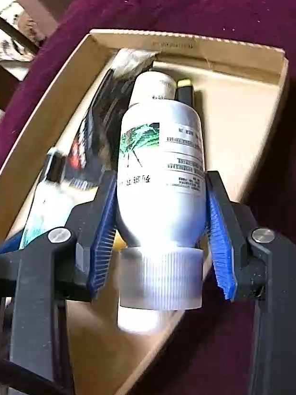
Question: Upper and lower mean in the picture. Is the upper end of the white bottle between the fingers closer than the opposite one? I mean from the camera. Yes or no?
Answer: no

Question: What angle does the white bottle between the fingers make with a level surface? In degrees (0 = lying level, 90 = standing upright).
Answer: 1 deg

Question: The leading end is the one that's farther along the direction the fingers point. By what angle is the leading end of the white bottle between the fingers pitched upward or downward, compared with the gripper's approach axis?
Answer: 45 deg upward

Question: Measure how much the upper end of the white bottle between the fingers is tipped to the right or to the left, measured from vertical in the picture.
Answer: 0 deg

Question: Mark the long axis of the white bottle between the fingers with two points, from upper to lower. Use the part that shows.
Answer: (159, 71) and (159, 310)

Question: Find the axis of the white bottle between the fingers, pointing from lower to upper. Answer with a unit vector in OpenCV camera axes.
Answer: [0.01, -0.97, 0.23]

